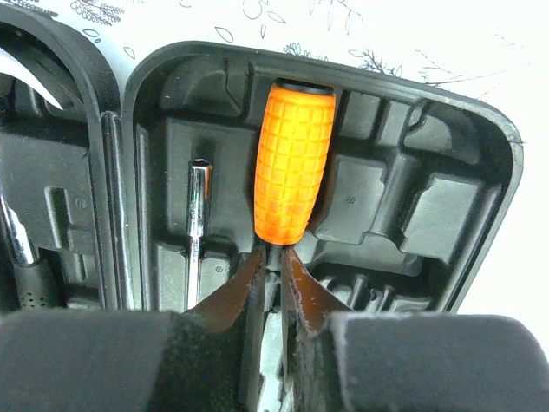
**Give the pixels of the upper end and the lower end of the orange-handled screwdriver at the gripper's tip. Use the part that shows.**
x=304, y=82 and x=275, y=244

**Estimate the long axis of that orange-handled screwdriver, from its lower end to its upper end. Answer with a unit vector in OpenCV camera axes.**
(0.15, -0.88, -0.44)

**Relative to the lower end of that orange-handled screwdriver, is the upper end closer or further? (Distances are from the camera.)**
Closer.

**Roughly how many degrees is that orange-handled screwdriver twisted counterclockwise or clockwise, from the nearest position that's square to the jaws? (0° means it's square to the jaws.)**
Clockwise by 9°.

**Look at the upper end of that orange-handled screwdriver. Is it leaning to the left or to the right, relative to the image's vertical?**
To the right.

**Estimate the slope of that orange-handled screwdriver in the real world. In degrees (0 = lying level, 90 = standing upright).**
3°.

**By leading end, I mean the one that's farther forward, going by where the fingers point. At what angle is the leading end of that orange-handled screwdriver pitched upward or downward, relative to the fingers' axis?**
Upward by 68°.

